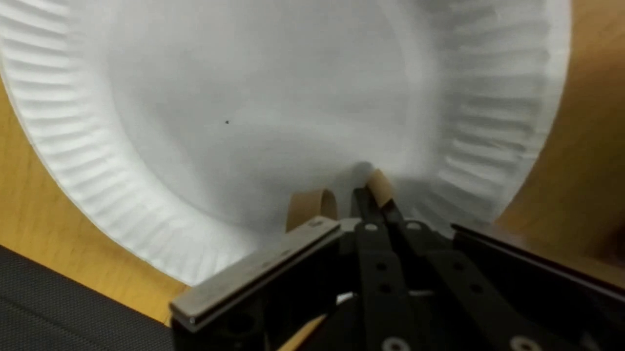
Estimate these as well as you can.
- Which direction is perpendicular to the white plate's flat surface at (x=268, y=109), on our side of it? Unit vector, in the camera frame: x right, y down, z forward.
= [-0.13, 0.50, -0.86]
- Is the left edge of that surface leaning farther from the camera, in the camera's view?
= Yes
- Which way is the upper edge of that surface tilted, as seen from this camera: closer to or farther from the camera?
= Closer to the camera
